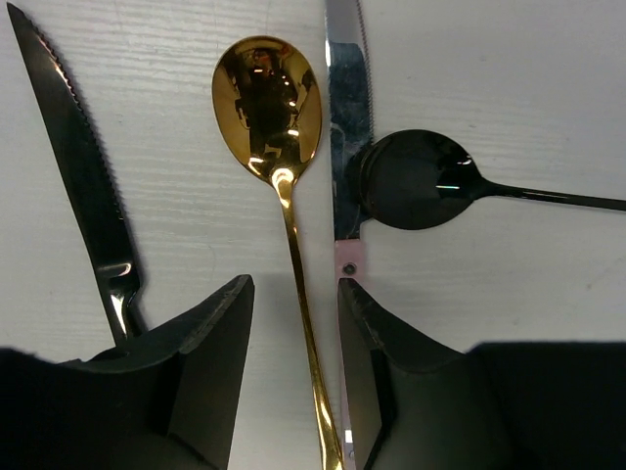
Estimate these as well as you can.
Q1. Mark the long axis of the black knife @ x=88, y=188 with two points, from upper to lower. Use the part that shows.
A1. x=24, y=4 and x=140, y=336

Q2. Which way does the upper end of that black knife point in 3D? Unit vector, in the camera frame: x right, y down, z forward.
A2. [-0.23, -0.96, -0.19]

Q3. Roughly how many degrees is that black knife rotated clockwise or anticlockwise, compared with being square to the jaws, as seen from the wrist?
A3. anticlockwise by 17 deg

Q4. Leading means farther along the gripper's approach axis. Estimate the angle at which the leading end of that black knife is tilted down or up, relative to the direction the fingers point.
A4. up by 51 deg

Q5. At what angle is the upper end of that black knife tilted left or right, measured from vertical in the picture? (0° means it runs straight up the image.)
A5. left by 19 deg

